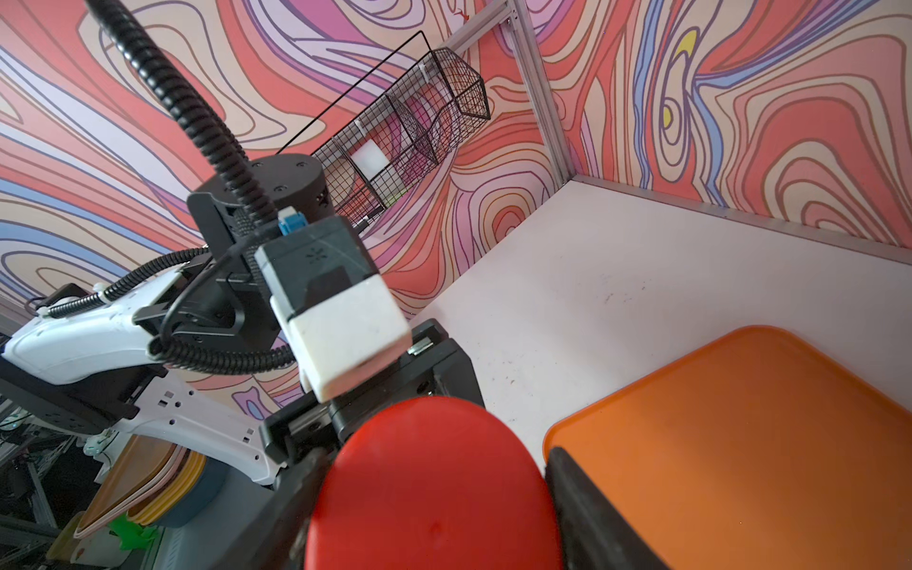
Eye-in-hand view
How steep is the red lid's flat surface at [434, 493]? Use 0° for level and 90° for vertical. 41°
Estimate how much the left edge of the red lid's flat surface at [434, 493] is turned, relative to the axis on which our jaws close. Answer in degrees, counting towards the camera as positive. 7
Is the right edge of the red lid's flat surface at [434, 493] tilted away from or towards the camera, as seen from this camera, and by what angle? away by 6°
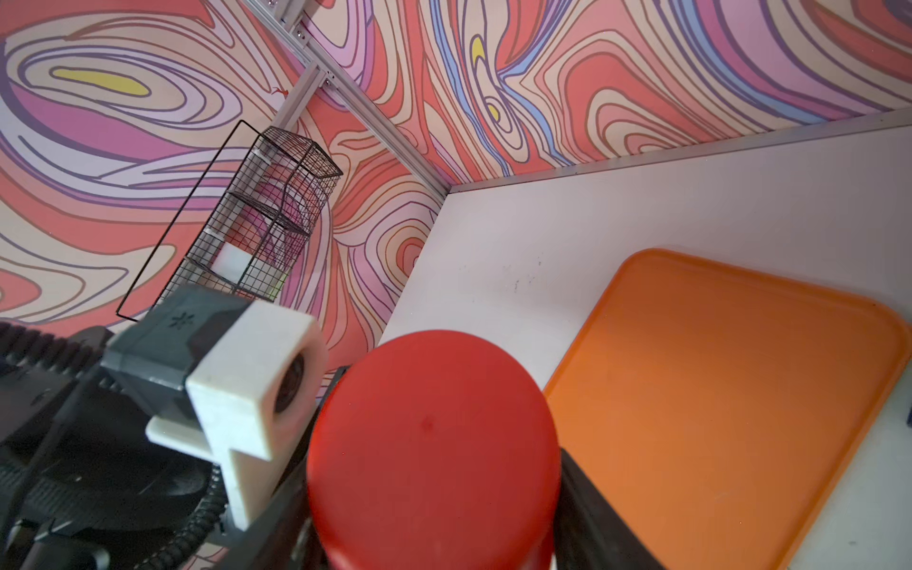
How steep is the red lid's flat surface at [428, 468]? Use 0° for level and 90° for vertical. 41°
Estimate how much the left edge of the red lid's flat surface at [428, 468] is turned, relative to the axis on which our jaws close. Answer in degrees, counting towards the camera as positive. 0
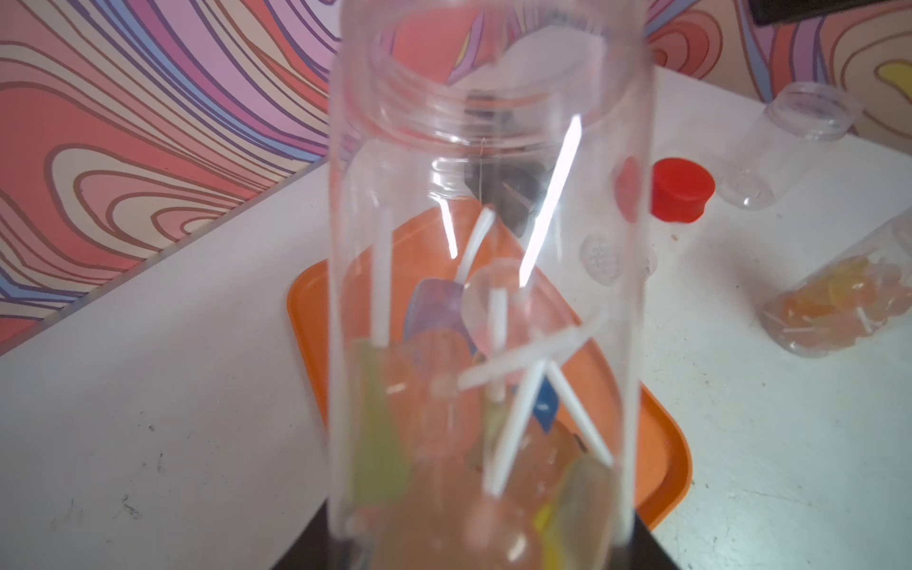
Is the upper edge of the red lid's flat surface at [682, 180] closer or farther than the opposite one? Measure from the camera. farther
